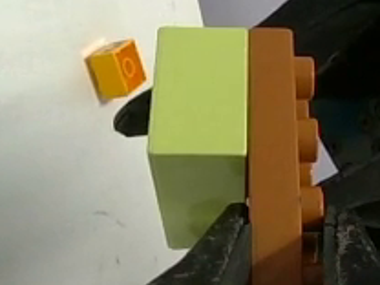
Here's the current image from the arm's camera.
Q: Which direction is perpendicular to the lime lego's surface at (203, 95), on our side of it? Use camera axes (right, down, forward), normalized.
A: x=-0.11, y=-0.49, z=-0.86
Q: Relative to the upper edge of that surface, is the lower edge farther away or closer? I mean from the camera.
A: closer
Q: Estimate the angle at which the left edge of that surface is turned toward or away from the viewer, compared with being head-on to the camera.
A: away by 6°
